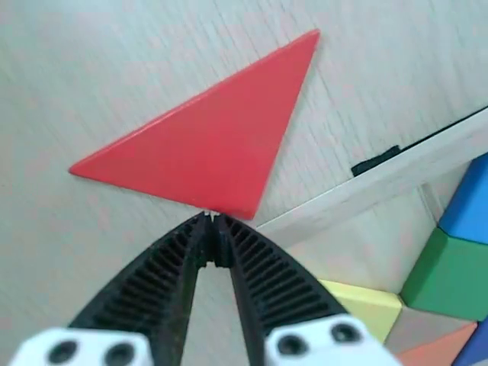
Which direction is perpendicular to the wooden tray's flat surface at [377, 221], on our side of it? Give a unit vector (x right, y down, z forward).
[0.04, 0.41, -0.91]

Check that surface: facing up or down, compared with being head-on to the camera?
Down.

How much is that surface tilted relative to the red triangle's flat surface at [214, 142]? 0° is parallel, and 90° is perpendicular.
3 degrees.

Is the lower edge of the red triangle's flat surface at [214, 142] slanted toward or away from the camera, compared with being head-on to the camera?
Away.

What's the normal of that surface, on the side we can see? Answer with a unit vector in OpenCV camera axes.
[0.02, 0.37, -0.93]

